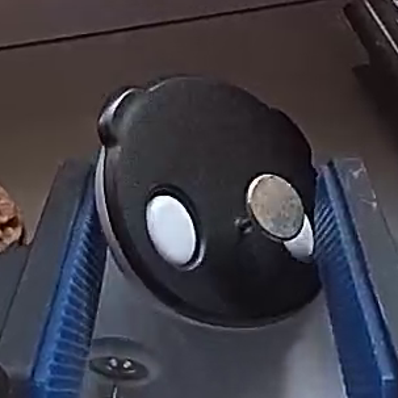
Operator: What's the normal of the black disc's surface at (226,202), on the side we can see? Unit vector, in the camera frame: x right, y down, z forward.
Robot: [0.53, -0.25, -0.81]
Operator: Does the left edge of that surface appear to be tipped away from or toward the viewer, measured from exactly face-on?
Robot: Toward the viewer.
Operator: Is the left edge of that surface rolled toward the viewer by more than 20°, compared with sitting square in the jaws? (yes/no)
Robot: Yes.
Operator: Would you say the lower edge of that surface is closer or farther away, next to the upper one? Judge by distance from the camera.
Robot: Closer.
